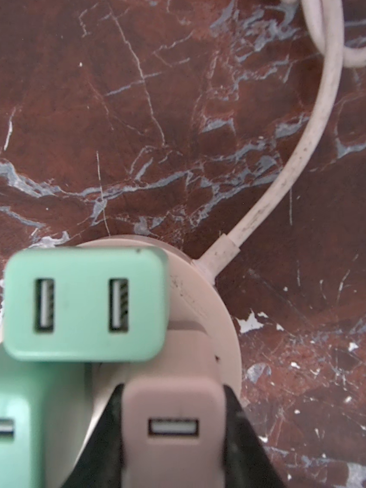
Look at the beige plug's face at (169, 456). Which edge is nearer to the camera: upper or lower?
upper
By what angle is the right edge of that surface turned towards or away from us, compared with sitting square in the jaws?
1° towards
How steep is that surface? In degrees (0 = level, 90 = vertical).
1°
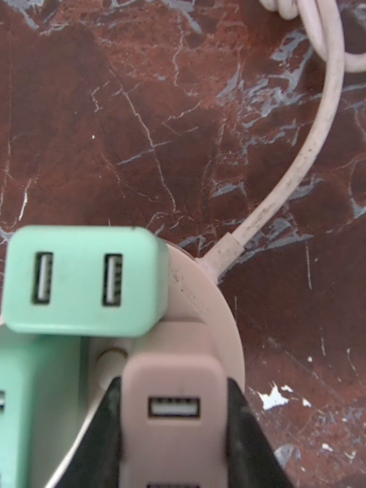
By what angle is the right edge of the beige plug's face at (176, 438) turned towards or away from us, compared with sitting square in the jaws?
0°
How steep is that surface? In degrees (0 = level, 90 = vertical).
5°
